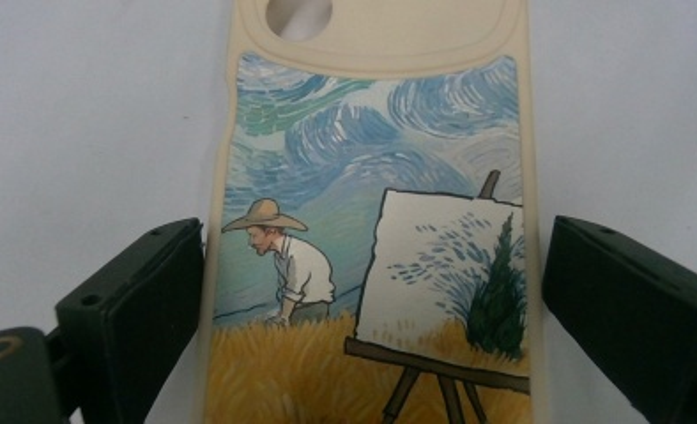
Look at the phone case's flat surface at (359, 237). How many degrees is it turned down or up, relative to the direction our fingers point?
Up by 31 degrees

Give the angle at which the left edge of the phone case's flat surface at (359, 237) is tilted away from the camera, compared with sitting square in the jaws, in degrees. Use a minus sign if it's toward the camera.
4

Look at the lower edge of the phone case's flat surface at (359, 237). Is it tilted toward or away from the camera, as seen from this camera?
Toward

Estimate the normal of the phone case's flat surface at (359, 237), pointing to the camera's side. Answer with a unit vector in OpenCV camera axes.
(-0.02, -0.24, -0.97)

